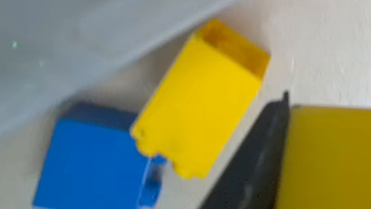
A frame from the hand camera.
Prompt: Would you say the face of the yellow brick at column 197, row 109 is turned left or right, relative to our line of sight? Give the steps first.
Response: Normal (right, down, forward): x=-0.25, y=0.33, z=-0.91
Result: left

